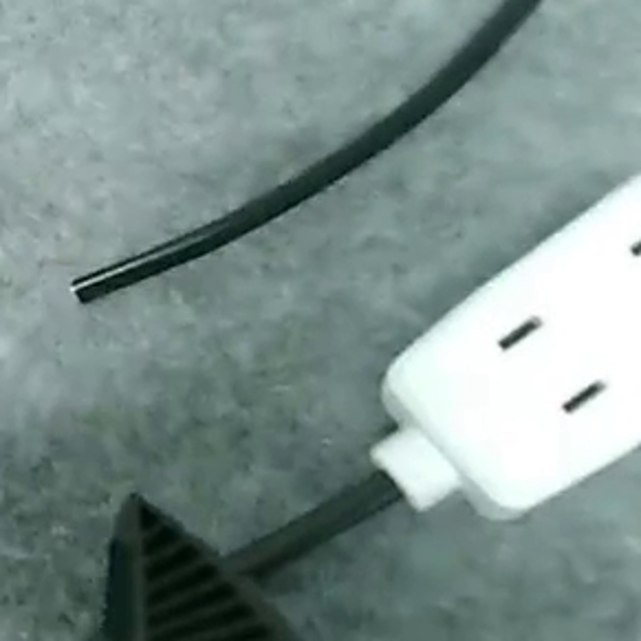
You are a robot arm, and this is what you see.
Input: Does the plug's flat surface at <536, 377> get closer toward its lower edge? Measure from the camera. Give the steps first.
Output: Normal (right, down, forward): (-0.05, -0.28, -0.96)
Result: Yes.
